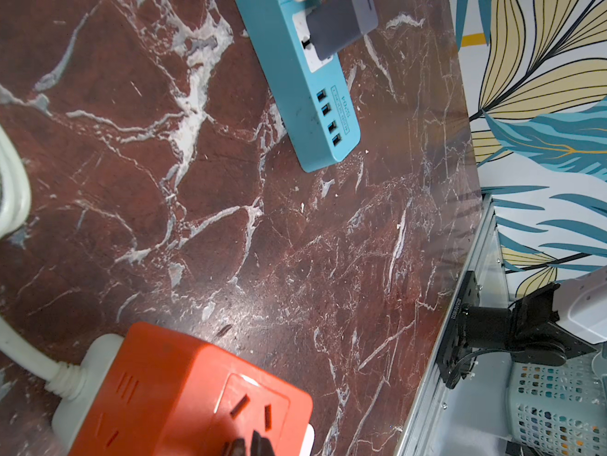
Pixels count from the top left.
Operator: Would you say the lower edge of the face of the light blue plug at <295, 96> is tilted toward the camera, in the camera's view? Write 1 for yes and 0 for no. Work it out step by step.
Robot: Normal (right, down, forward): (-0.47, 0.53, -0.70)
Result: 0
